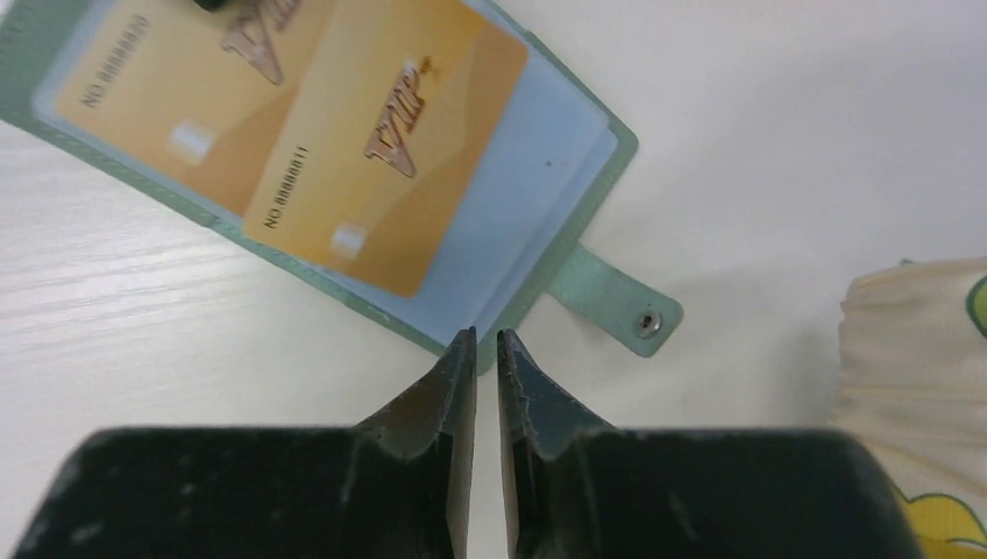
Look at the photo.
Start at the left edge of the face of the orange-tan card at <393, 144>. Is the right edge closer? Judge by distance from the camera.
no
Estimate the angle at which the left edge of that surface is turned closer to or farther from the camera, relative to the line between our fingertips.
20° closer
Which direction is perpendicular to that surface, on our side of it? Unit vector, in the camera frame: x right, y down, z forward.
(0.35, 0.25, -0.90)
